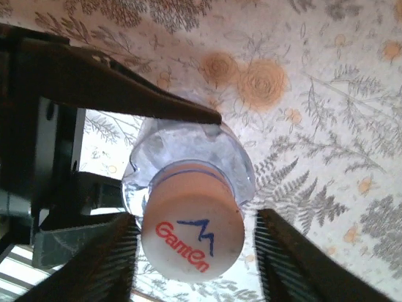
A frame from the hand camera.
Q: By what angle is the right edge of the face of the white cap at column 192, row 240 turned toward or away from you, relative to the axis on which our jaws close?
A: Away from me by 4 deg.
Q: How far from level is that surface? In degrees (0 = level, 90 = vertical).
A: 4 deg.
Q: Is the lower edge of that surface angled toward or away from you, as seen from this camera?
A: Away from me.
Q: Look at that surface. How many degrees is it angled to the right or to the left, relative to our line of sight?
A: To the right by 5 deg.
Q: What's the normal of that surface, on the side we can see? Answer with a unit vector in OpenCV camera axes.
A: (0.10, 0.29, -0.95)
